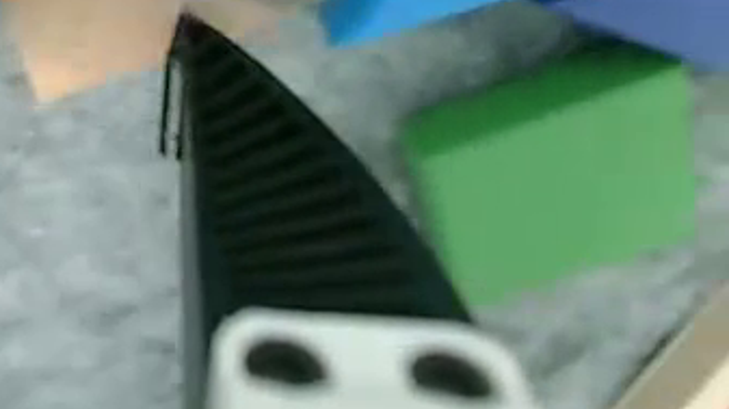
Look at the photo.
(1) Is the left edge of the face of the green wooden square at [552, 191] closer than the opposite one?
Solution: yes
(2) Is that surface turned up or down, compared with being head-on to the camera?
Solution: down
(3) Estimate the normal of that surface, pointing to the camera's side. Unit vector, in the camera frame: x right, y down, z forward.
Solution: [0.29, 0.71, -0.64]
